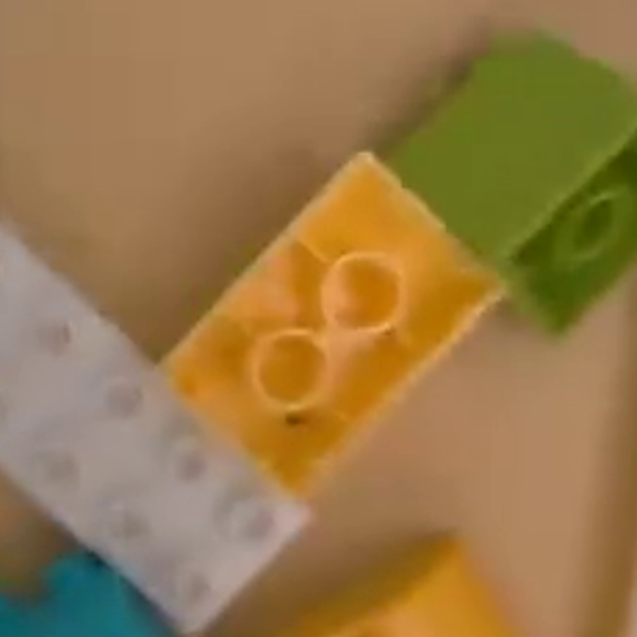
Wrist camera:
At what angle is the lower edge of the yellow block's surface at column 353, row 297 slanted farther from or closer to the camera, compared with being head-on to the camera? 4° farther from the camera
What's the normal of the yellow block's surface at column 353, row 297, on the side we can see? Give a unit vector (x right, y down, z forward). (-0.07, 0.08, -0.99)
